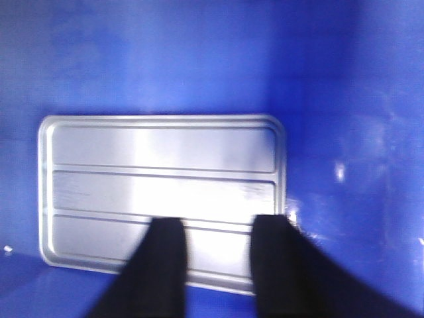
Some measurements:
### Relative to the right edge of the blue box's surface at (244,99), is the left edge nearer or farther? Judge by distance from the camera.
Farther

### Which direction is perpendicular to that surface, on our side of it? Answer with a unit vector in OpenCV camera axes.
(-0.28, 0.04, -0.96)

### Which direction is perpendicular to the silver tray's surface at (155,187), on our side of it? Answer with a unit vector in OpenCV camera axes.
(-0.27, 0.05, -0.96)

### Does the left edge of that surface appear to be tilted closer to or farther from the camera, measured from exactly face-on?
Farther

